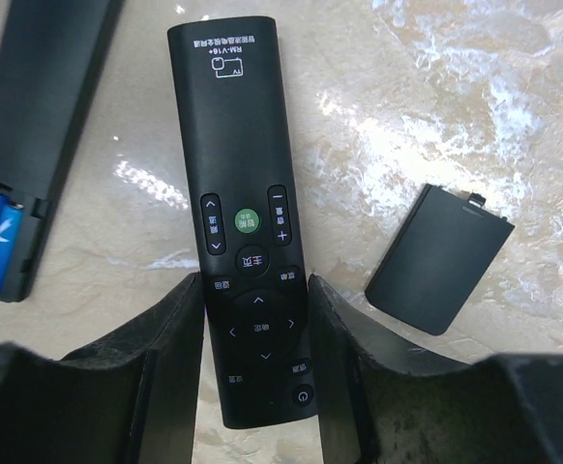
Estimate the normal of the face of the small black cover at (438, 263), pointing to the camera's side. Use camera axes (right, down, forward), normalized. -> [-0.08, 0.18, -0.98]
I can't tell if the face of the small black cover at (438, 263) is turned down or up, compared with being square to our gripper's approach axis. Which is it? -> Up
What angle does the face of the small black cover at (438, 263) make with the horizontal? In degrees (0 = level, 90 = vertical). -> 2°
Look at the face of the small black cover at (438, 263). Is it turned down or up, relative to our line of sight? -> Down
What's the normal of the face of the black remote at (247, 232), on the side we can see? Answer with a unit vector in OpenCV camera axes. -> [0.10, 0.06, -0.99]
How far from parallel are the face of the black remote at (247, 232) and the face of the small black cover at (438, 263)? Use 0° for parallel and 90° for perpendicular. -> 12°
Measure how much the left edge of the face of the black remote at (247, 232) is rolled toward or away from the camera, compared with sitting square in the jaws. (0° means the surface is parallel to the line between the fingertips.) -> 3° toward the camera
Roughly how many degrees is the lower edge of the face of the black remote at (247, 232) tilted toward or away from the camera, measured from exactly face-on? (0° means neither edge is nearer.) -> 4° away from the camera
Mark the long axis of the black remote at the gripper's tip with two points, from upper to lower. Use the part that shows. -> (223, 19) and (273, 424)
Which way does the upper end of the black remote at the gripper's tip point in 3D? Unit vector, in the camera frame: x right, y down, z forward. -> [-0.12, -0.99, -0.07]
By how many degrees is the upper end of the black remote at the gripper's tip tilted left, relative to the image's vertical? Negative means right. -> 7
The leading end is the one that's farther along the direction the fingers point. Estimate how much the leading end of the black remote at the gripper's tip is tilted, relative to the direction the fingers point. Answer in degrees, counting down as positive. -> -45
